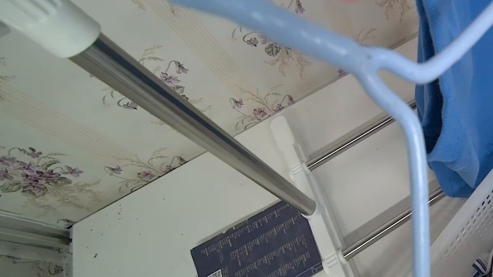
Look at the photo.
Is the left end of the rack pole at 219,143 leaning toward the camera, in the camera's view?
yes

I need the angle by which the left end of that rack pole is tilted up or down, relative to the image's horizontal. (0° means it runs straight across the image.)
36° up

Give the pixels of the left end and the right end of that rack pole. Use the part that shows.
86,44 and 313,212

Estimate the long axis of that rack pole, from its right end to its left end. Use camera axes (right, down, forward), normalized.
(-0.55, -0.50, -0.67)

